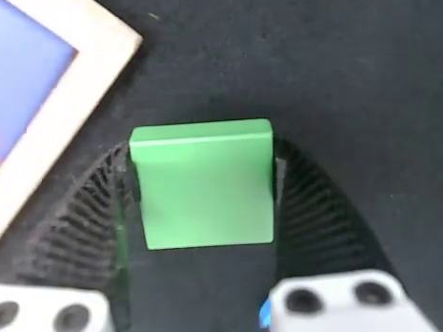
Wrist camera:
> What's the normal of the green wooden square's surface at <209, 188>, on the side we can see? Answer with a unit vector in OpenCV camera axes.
(0.01, 0.57, -0.82)
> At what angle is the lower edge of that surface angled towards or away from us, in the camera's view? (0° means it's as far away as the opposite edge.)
Away from us by 38°
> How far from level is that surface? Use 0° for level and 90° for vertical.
3°
